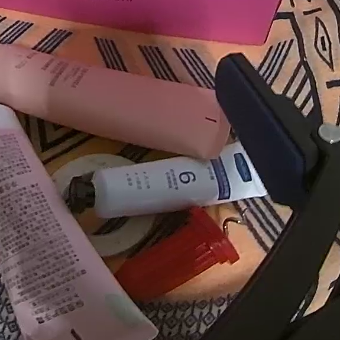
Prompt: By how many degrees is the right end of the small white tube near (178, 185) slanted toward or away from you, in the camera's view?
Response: away from me by 33 degrees

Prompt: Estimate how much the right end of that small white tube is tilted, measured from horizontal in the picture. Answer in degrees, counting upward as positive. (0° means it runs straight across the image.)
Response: 8

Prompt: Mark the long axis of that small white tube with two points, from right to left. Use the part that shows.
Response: (263, 168) and (90, 192)

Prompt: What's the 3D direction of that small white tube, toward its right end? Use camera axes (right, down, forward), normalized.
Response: [0.86, -0.07, 0.50]

